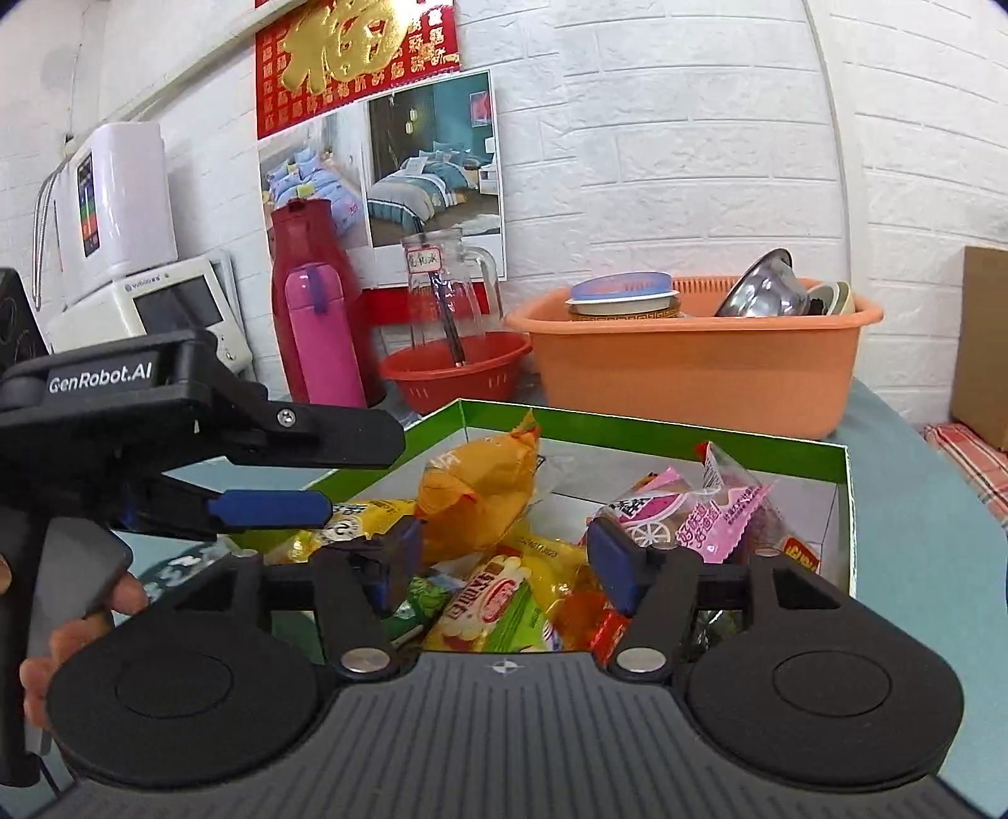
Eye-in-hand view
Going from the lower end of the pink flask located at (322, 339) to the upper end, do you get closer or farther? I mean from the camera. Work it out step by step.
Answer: Ends: upper (305, 265); lower (343, 413)
Axis, lower to upper (right, down, forward): [-0.14, -0.90, -0.41]
Result: closer
